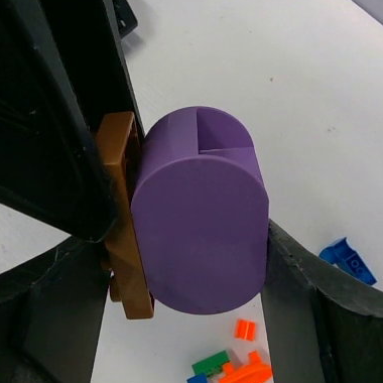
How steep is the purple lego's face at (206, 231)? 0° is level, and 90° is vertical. 46 degrees
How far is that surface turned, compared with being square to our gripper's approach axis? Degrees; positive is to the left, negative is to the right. -1
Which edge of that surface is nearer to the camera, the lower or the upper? upper
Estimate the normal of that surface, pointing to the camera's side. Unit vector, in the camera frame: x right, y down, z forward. (-0.01, 0.53, -0.85)
